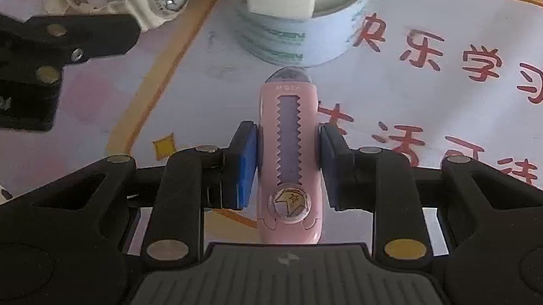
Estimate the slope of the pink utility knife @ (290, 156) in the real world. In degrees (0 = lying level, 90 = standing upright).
2 degrees

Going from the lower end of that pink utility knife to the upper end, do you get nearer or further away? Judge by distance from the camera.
further away

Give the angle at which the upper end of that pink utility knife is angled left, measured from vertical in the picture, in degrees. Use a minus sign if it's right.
1

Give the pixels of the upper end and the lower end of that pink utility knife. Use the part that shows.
(289, 68) and (291, 244)

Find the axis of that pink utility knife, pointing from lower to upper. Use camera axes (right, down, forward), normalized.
x=0.01, y=-0.96, z=0.27

